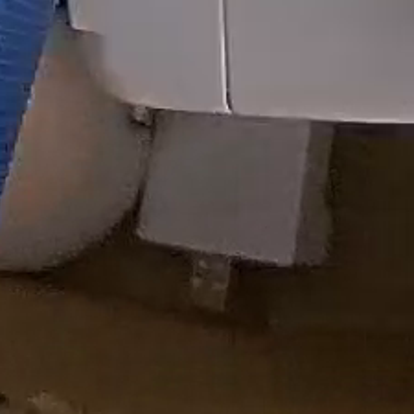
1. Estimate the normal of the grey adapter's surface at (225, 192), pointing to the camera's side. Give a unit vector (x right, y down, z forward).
(-0.21, 0.02, -0.98)
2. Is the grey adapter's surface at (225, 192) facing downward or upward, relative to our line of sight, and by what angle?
0°
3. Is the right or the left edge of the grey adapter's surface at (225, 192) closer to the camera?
right
